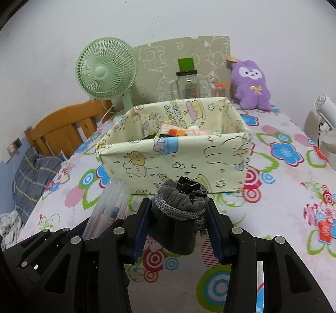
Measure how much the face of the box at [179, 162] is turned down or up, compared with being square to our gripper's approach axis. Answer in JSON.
{"direction": "down", "degrees": 28}
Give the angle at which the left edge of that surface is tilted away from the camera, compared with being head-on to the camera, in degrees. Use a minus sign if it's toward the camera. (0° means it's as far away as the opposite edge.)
5
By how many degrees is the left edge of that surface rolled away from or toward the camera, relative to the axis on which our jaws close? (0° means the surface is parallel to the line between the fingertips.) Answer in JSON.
{"direction": "away", "degrees": 4}
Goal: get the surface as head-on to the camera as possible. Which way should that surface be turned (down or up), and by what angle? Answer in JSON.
{"turn": "up", "degrees": 41}
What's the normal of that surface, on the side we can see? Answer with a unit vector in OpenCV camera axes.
(-0.12, 0.63, -0.77)
